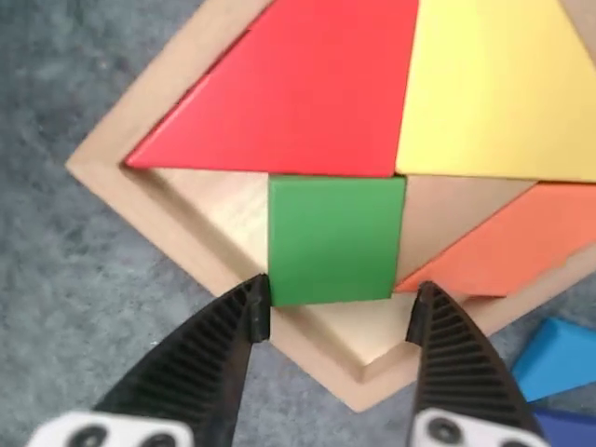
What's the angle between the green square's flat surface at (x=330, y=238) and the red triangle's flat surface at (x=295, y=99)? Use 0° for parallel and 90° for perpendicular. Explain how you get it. Normal (right, down, forward): [0.04, 0.42, -0.91]
Other normal: [0.00, 0.41, -0.91]
Result: 3°
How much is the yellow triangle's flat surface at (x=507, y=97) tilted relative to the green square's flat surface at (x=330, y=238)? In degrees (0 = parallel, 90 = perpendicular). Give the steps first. Normal (right, down, forward): [-0.02, 0.40, -0.91]
Other normal: [0.04, 0.42, -0.91]
Result: 4°
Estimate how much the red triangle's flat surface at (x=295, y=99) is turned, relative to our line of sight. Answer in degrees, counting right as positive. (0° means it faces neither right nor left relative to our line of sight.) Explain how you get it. Normal (right, down, forward): [0.00, 0.41, -0.91]
Result: 0
